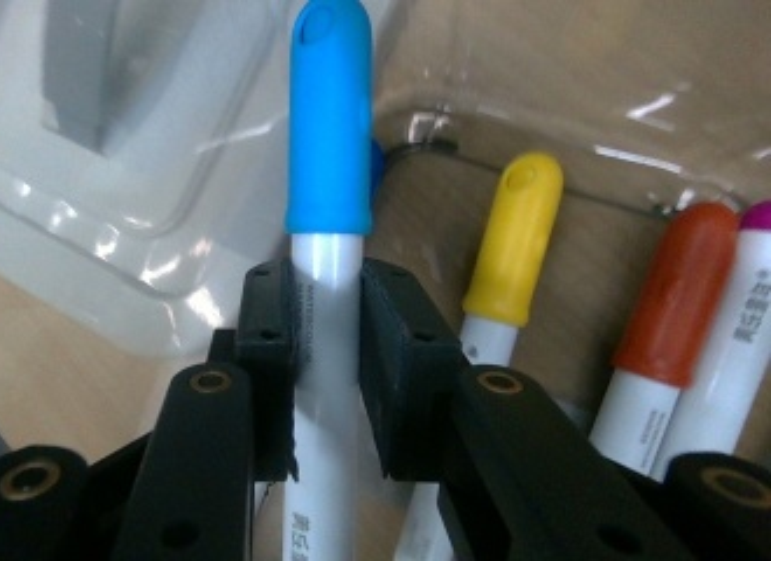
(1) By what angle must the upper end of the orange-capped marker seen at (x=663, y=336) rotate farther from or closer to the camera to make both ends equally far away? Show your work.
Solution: Ends: upper (x=713, y=203); lower (x=617, y=462)
Axis, lower to upper (right, down, forward): [0.32, -0.95, 0.04]
Result: turn it closer to the camera by 5°
